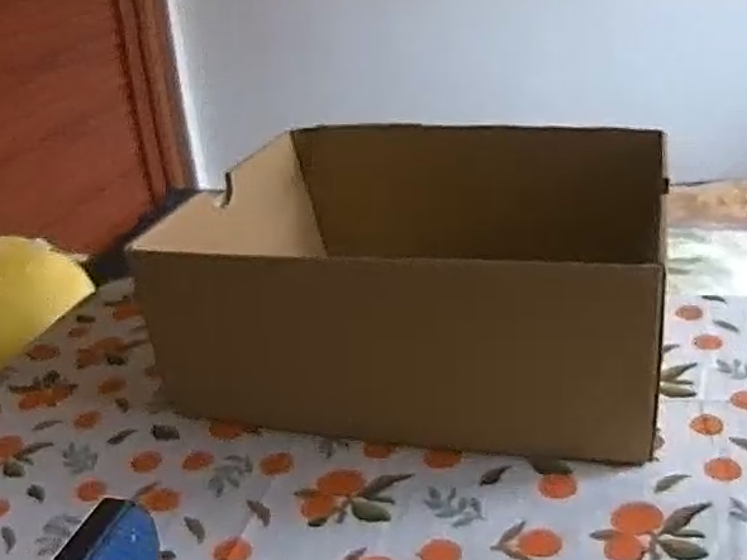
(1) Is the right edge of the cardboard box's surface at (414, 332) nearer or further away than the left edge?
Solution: nearer
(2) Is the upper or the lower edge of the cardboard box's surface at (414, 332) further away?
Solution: lower
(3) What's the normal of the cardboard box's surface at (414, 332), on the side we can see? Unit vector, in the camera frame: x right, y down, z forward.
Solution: [-0.32, 0.49, -0.81]
